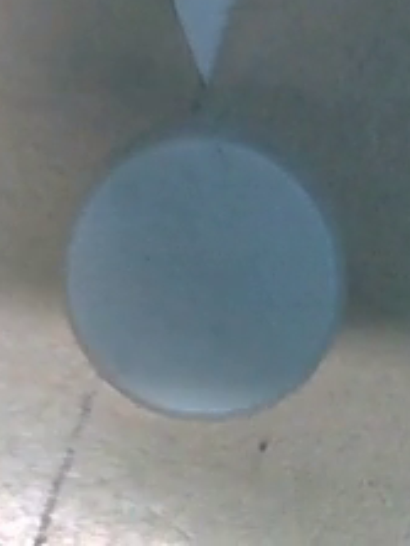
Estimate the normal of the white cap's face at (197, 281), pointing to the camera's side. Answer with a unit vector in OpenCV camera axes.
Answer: x=-0.01, y=0.18, z=-0.98
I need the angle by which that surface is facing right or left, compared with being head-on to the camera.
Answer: 1 deg left
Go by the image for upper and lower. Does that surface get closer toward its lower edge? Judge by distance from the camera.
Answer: no
